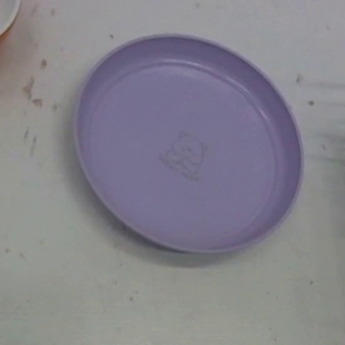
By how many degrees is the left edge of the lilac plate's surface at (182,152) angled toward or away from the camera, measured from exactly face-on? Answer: 19 degrees toward the camera
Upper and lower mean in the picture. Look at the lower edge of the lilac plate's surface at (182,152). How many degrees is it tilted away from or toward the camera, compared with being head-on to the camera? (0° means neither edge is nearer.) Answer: 30 degrees toward the camera
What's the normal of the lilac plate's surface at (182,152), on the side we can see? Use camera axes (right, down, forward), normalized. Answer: (0.28, -0.45, -0.85)
